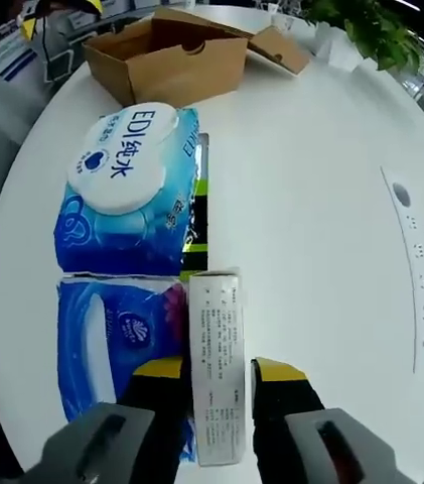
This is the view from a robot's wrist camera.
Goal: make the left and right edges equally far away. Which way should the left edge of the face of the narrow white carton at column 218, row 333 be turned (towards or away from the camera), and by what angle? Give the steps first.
Normal (right, down, forward): x=0.07, y=-0.35, z=-0.93
Result: Turn it away from the camera by 5 deg
